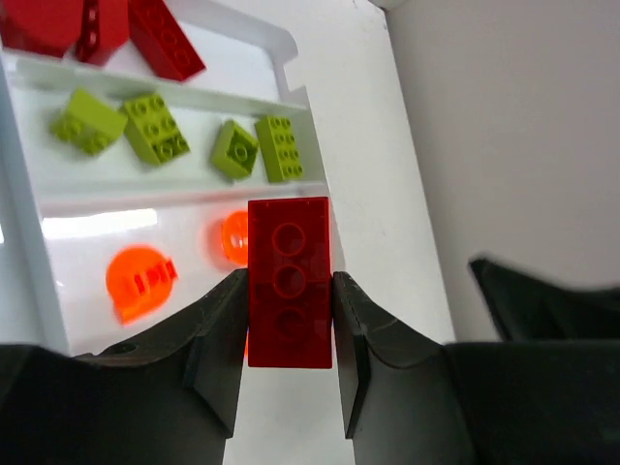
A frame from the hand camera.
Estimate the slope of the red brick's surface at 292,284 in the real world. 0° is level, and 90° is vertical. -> 51°
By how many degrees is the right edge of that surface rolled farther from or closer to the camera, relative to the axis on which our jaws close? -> 0°
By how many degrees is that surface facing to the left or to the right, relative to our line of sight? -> To the left by 4°
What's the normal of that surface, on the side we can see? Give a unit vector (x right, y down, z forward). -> x=-0.02, y=-0.12, z=-0.99
